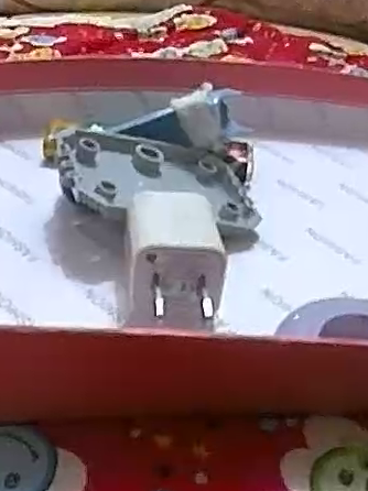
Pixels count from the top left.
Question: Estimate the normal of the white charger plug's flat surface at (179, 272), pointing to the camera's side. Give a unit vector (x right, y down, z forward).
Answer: [0.20, 0.39, -0.90]

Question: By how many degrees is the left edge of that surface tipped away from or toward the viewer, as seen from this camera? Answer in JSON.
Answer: {"direction": "toward", "degrees": 12}

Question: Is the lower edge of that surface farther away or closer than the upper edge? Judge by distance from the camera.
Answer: farther away

